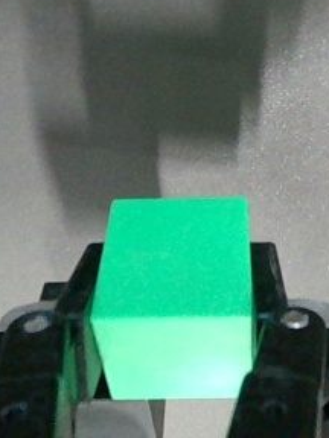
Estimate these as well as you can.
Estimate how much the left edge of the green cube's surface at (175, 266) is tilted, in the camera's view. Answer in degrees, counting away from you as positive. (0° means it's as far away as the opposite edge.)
4
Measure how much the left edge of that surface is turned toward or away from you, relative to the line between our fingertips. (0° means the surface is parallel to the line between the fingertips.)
toward me by 1 degree
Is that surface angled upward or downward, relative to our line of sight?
upward
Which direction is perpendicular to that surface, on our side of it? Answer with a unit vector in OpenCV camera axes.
[-0.07, -0.68, -0.73]
